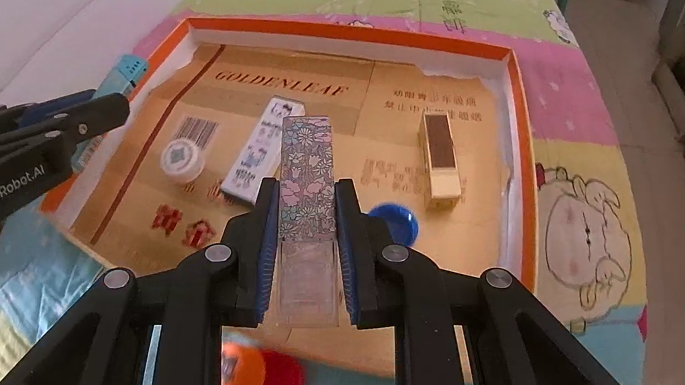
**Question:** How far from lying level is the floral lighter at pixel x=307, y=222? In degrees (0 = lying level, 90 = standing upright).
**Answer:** 9°

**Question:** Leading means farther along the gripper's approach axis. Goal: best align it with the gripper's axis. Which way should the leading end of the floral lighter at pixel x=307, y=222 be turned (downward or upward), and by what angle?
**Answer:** turn it downward by 39°

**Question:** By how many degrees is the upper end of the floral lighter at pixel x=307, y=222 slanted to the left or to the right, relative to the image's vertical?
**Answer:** 0°

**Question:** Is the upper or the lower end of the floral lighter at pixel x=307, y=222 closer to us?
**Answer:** the lower end

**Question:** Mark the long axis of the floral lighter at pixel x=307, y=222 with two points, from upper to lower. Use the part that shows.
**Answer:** x=307, y=116 and x=308, y=326

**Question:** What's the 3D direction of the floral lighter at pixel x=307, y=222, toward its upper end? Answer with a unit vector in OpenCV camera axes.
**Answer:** x=-0.05, y=-0.94, z=0.34

